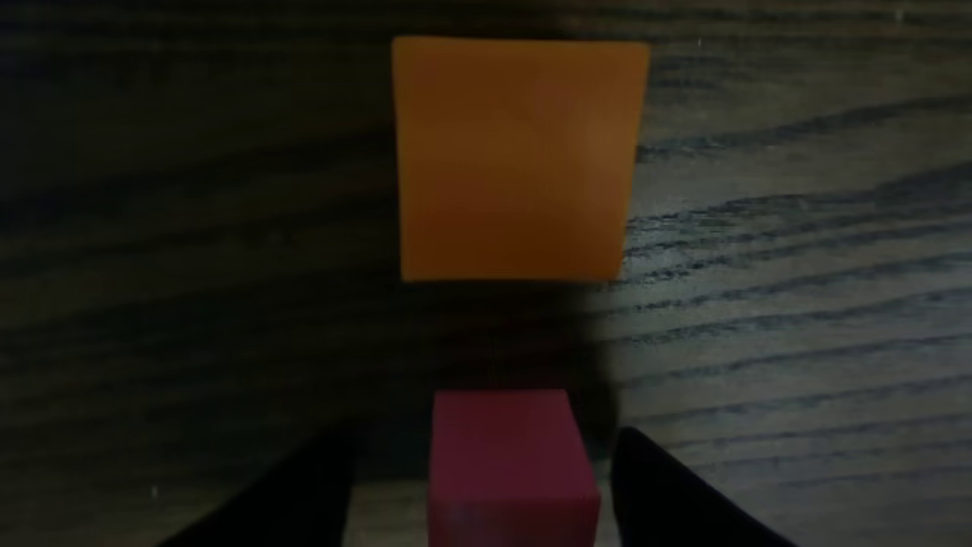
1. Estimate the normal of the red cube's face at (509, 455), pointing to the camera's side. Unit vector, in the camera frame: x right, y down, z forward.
(-0.01, -0.92, -0.40)
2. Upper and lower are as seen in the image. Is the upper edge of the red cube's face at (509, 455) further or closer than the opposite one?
further
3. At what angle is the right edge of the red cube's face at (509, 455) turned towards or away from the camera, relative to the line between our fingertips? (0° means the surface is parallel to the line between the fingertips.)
0°
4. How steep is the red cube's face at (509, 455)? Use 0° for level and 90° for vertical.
89°
